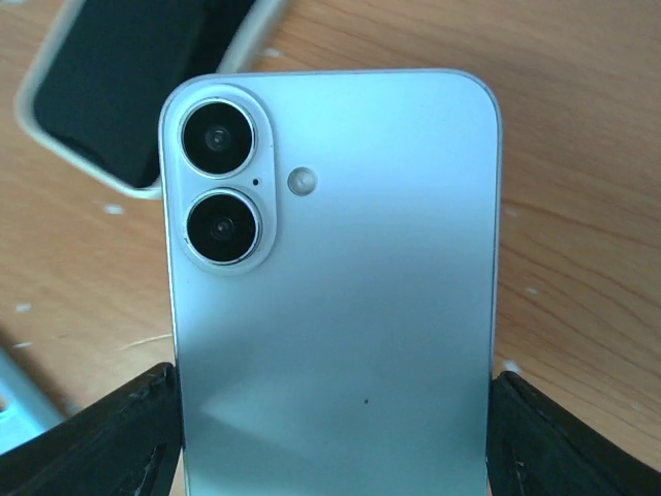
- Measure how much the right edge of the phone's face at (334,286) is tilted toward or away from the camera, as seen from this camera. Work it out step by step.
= Normal (right, down, forward): x=-0.01, y=0.13, z=-0.99
Result: 0°
